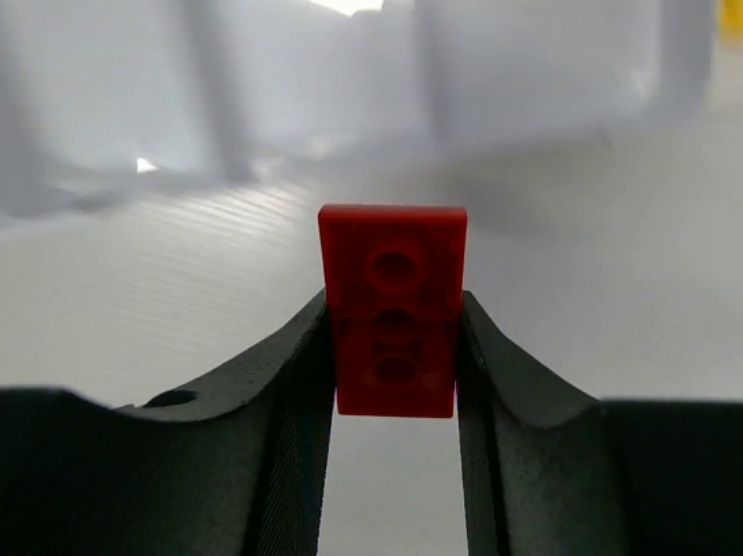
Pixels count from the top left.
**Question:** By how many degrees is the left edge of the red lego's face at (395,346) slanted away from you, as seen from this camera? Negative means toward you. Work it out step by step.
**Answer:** Normal (right, down, forward): (-0.09, 0.50, -0.86)
Result: 4

